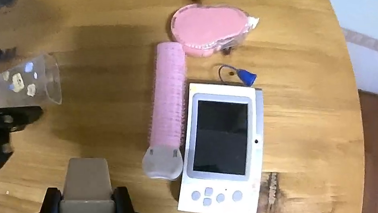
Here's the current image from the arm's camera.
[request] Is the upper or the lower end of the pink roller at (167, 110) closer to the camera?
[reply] Lower.
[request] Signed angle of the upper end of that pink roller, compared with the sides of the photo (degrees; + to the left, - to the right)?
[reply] -5
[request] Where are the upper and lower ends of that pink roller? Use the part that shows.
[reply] (171, 42) and (159, 179)
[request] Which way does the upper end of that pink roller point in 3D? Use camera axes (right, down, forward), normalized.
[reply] [0.07, -0.94, 0.34]
